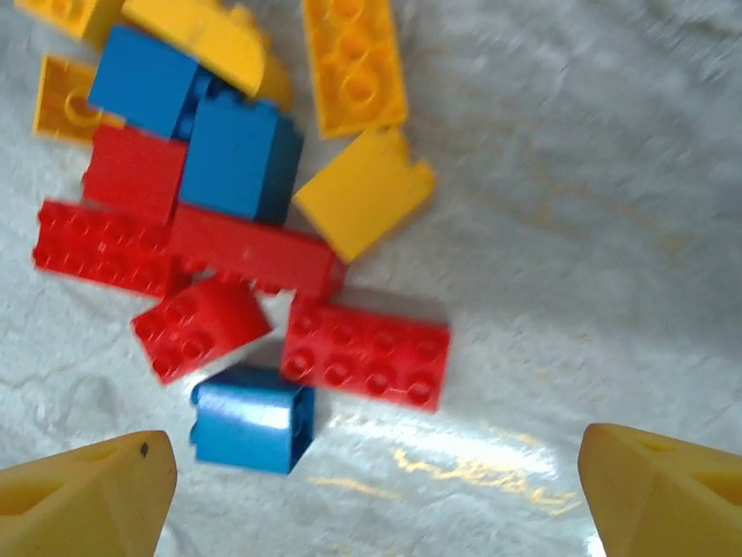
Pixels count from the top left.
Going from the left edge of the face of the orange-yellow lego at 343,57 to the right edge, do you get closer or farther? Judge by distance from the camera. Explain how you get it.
Normal (right, down, forward): (-0.18, 0.01, -0.98)
Result: closer
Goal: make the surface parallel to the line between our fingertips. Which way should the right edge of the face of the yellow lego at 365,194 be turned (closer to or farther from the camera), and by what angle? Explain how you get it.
Normal (right, down, forward): (-0.15, 0.06, -0.99)
Line between the fingertips: (1.00, -0.02, -0.01)
Result: turn it farther from the camera by 8 degrees
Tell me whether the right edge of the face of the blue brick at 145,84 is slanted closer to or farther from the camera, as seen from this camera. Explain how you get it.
Normal (right, down, forward): (-0.16, 0.06, -0.98)
Result: closer
